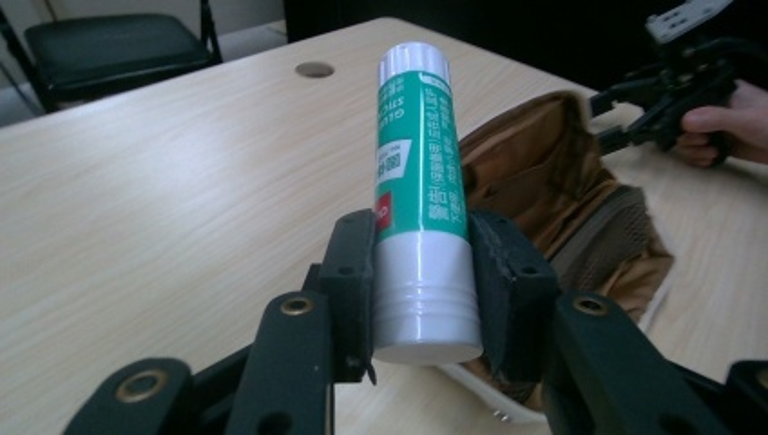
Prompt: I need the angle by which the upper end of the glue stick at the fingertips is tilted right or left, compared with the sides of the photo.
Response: left by 3 degrees

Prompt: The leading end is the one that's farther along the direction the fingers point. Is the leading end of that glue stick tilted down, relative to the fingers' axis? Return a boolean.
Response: false

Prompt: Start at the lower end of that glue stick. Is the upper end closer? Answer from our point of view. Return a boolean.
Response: false

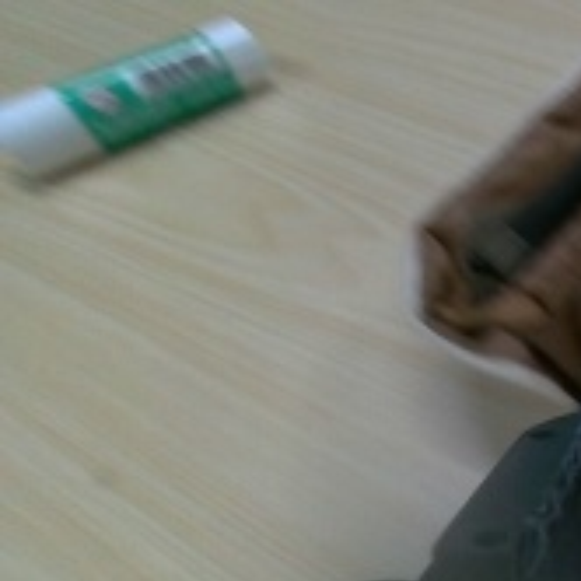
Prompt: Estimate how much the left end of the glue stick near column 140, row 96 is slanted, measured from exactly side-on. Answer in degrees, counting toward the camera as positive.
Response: 7

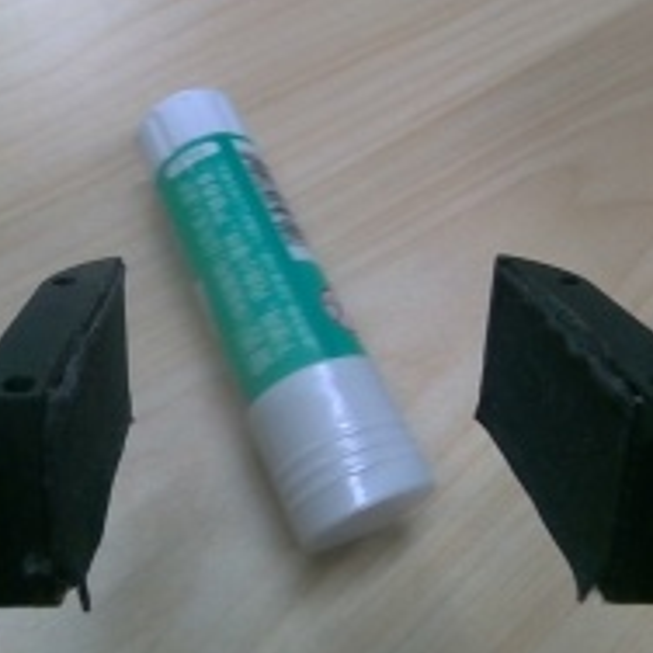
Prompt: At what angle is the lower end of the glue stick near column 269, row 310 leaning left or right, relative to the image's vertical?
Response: right by 25 degrees

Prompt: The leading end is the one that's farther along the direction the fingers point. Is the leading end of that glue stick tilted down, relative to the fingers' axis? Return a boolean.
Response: false

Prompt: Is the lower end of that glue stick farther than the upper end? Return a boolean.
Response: false

